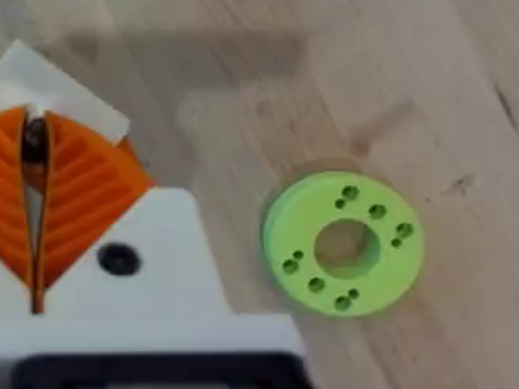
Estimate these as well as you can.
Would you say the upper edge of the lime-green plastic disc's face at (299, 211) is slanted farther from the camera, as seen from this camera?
no

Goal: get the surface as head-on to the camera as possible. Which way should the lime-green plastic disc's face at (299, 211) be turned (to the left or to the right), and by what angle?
turn it 18° to the left

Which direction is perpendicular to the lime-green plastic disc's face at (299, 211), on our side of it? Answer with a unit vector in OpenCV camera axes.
[0.23, 0.29, -0.93]

